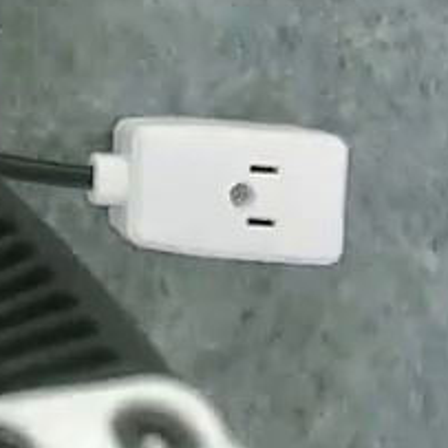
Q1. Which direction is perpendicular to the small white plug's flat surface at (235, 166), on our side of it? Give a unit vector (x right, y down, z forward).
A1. [0.39, 0.15, -0.91]

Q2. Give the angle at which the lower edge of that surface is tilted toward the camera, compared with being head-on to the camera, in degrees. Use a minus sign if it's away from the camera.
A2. -7

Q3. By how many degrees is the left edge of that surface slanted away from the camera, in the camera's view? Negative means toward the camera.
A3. -24

